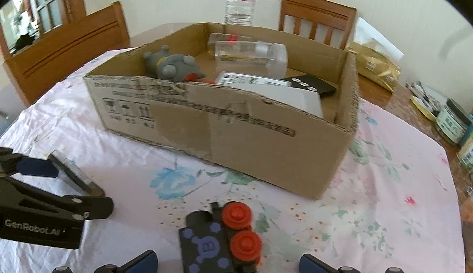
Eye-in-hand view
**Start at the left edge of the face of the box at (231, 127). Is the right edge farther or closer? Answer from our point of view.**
closer

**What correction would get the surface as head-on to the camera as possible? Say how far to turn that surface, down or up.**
turn it up by 37°

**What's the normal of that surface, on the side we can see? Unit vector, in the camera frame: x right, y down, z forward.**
x=-0.40, y=0.57, z=-0.72

